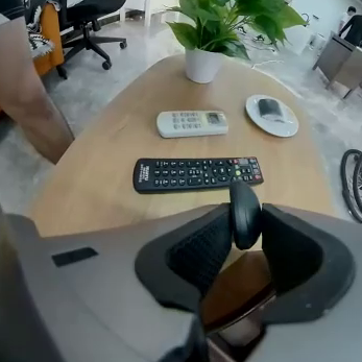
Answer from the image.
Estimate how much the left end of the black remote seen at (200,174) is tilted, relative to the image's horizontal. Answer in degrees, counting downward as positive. 5
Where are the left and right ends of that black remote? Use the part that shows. (133,178) and (261,166)
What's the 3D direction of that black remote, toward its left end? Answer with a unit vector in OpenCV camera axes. (-1.00, 0.08, -0.05)
